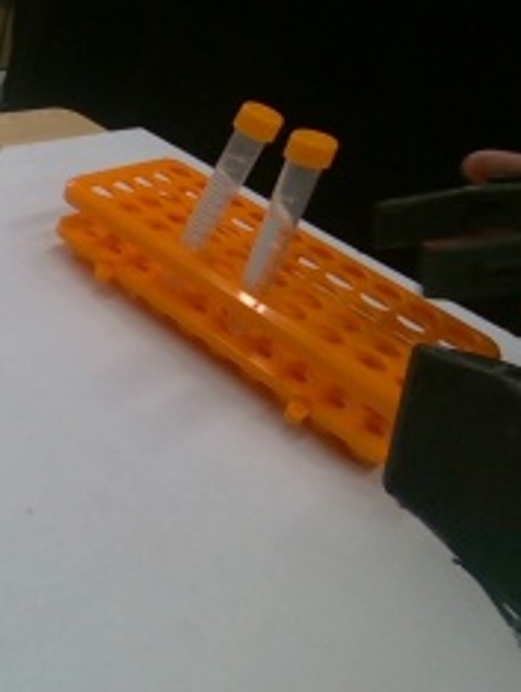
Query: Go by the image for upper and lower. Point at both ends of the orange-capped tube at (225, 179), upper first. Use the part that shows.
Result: (267, 106) and (187, 246)
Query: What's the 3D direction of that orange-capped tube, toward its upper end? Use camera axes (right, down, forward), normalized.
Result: (0.49, -0.69, -0.54)
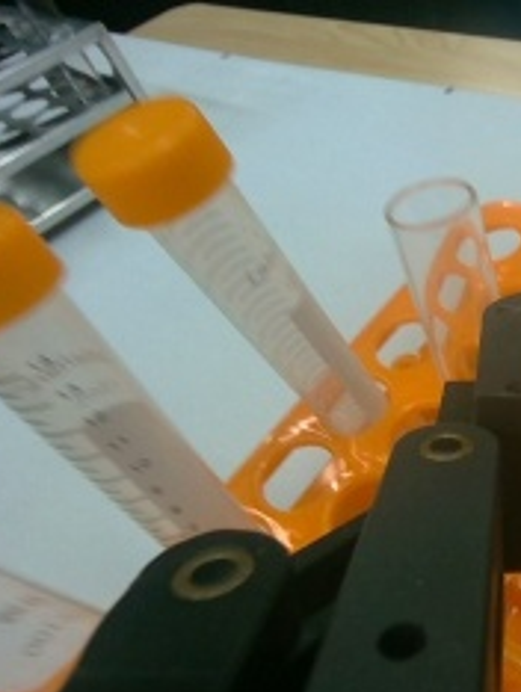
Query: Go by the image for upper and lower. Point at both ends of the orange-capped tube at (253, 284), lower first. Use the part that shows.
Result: (367, 424) and (117, 117)
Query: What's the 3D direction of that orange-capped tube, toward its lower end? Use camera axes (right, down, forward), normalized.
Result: (0.48, 0.58, 0.66)
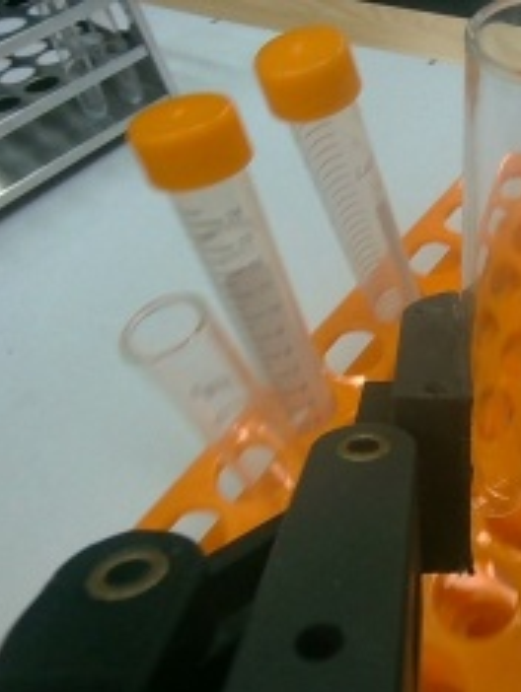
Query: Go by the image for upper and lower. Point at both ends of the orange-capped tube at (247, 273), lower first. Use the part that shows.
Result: (316, 428) and (170, 98)
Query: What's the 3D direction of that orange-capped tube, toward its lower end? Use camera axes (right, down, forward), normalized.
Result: (0.33, 0.72, 0.61)
